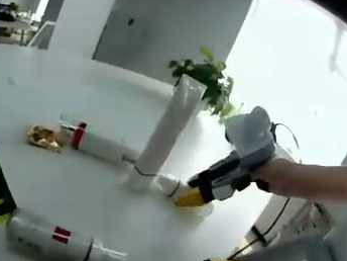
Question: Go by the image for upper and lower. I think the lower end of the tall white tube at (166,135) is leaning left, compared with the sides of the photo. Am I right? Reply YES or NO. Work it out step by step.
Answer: Ends: lower (133,188); upper (195,80)
Result: YES

